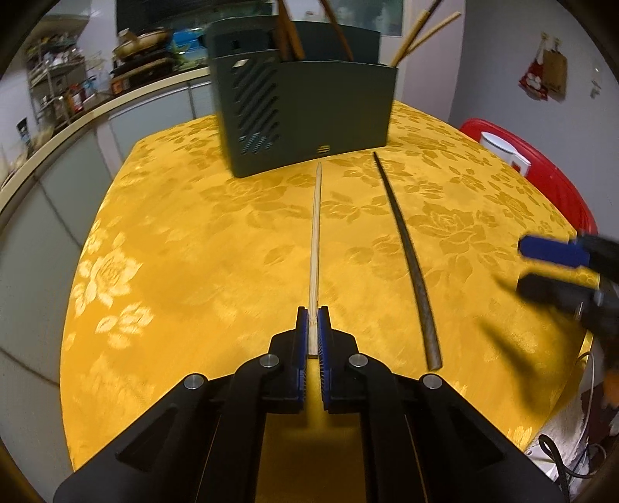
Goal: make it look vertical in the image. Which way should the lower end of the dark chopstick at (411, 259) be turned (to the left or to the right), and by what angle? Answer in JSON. {"turn": "left", "degrees": 16}
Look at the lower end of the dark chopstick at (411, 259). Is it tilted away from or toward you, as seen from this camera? Toward.
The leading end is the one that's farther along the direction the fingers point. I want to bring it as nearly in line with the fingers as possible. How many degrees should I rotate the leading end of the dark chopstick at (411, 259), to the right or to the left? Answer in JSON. {"turn": "left", "degrees": 4}
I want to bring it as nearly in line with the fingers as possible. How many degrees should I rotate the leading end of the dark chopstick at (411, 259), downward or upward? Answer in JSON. {"turn": "down", "degrees": 33}
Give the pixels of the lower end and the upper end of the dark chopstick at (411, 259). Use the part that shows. (435, 370) and (373, 152)
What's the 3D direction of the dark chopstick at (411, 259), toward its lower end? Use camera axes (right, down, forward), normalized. (-0.05, 0.74, -0.68)
